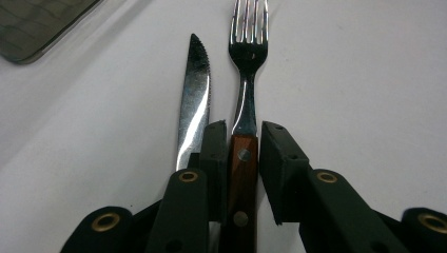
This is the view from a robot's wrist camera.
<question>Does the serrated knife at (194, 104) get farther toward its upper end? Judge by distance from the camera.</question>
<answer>Yes</answer>
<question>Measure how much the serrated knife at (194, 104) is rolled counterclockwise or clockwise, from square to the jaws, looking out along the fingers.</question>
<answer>3° CW</answer>
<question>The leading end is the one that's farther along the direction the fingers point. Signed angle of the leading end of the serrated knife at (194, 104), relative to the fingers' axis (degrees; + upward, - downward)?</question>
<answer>49</answer>
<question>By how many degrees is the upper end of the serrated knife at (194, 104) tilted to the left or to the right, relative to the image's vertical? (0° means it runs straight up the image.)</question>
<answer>6° right</answer>
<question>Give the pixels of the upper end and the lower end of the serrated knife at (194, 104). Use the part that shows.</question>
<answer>(201, 35) and (187, 170)</answer>
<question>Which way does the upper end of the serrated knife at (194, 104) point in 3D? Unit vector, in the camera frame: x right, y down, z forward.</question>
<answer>[0.04, -0.92, 0.39]</answer>
